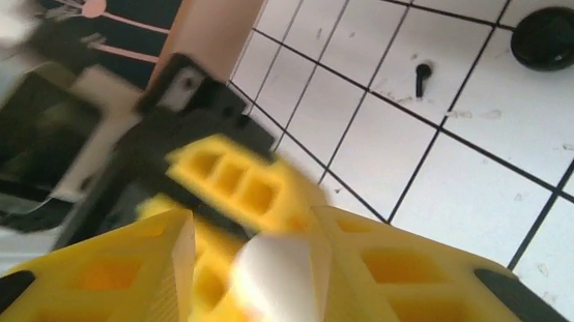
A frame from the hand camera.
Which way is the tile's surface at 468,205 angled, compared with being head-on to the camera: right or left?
left

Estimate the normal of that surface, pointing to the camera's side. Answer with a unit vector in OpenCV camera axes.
[-0.77, -0.19, -0.61]

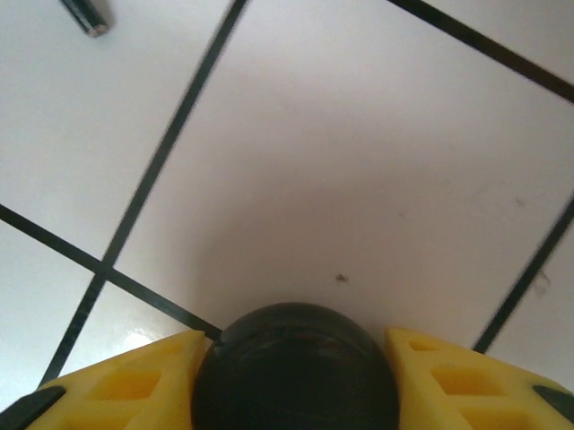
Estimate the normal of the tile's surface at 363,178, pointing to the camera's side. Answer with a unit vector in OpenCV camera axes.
[-0.06, 0.09, -0.99]

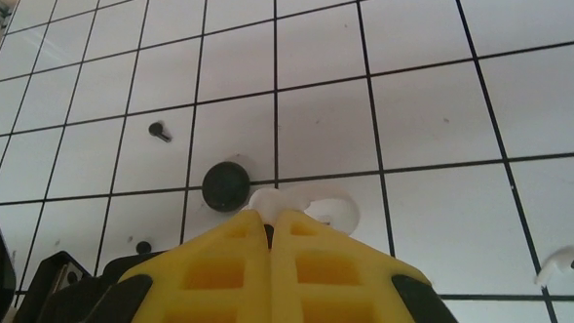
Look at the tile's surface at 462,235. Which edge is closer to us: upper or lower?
the lower edge

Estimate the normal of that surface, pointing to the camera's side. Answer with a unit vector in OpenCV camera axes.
[-0.29, -0.30, -0.91]

